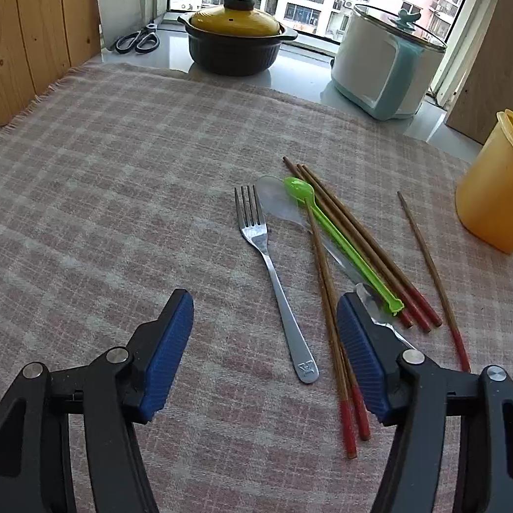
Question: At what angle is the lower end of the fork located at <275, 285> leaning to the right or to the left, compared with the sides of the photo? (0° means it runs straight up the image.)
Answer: right by 20 degrees

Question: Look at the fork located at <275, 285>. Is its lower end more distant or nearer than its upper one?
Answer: nearer

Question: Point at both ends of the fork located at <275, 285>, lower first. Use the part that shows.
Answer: <312, 382> and <239, 186>

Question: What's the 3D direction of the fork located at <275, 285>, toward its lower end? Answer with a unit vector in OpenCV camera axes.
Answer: [0.30, 0.85, -0.43]

